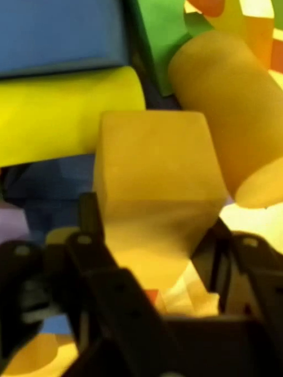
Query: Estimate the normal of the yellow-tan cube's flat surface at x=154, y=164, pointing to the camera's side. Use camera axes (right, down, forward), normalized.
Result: [0.16, -0.54, -0.83]
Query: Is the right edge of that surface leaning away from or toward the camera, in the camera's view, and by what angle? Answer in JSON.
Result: {"direction": "away", "degrees": 13}
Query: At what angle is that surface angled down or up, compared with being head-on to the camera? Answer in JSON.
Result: {"direction": "up", "degrees": 37}
